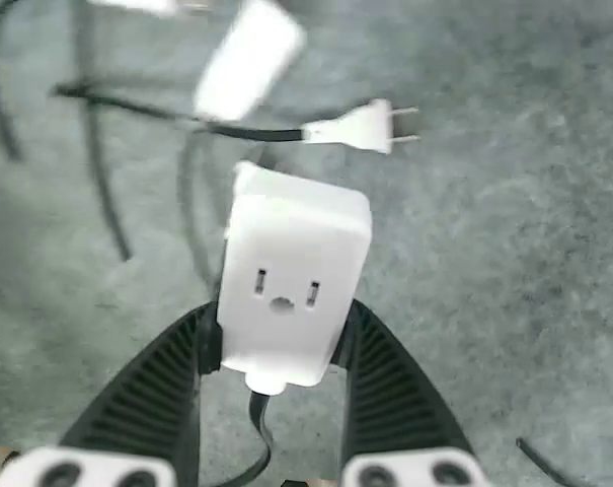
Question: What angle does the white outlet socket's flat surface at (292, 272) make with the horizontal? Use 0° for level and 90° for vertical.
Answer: 11 deg.

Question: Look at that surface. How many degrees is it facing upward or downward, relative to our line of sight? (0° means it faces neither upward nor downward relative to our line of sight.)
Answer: 31 deg downward.

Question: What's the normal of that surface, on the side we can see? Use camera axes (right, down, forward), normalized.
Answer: (-0.01, 0.46, -0.89)

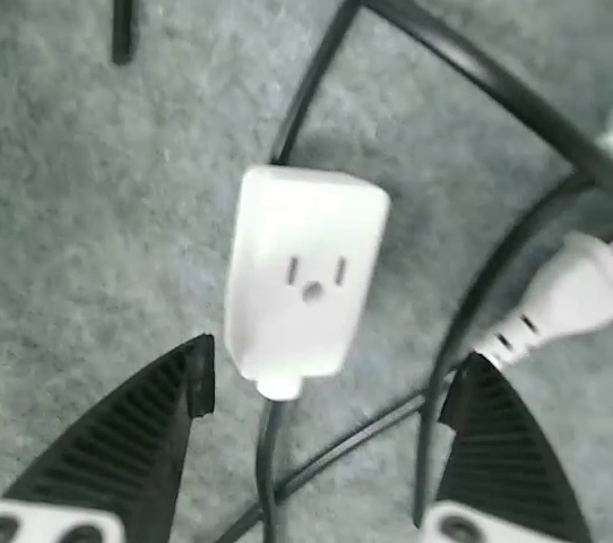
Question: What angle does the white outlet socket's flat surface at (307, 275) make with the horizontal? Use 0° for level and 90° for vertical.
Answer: 11 deg.

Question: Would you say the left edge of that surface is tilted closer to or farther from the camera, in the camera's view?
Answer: Closer to the camera.

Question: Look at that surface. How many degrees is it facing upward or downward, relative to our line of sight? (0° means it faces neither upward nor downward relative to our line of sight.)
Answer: 23 deg downward.

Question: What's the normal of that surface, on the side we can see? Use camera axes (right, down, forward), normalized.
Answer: (0.23, 0.37, -0.90)

